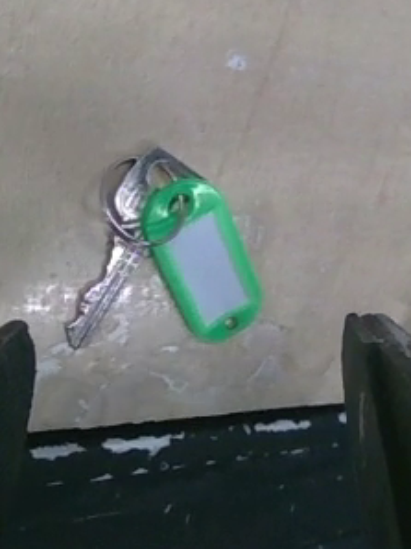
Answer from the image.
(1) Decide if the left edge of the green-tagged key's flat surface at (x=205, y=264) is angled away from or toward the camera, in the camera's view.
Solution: Toward
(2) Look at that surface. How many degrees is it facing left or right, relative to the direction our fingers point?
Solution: Right by 30 degrees
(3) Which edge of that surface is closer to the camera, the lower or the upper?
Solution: Upper
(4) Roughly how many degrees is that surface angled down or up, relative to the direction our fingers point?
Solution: Up by 31 degrees
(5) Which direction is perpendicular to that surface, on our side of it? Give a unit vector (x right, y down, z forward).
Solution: x=0.42, y=0.35, z=-0.84
